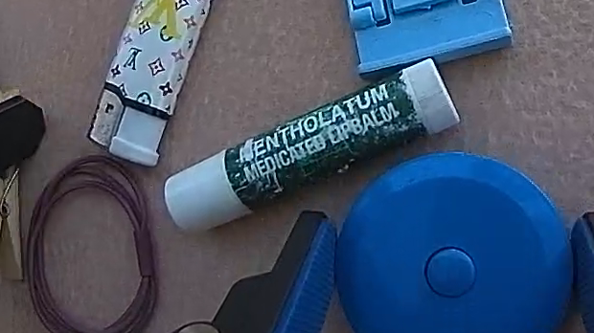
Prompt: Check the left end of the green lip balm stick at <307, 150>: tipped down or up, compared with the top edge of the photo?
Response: Down.

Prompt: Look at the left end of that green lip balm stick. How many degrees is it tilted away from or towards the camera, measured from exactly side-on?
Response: Away by 17 degrees.

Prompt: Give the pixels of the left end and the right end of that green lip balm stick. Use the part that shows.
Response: <169, 212> and <446, 87>

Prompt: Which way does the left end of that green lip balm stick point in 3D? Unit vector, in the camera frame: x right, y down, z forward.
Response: (-0.87, 0.39, 0.30)

